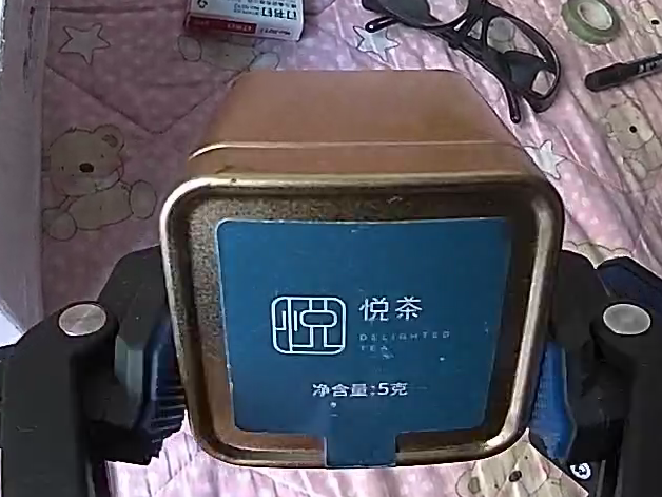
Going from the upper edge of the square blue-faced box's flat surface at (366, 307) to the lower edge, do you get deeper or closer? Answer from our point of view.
Deeper
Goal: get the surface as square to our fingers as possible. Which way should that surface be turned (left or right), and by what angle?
0 degrees
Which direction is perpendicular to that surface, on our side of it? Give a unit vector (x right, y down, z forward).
x=-0.02, y=0.44, z=-0.90
